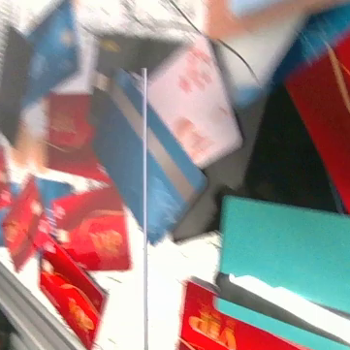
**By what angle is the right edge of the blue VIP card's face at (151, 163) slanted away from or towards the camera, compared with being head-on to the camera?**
towards by 48°

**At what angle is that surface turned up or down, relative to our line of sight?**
down by 1°

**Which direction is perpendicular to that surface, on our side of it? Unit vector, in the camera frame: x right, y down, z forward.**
x=-0.71, y=0.02, z=-0.70

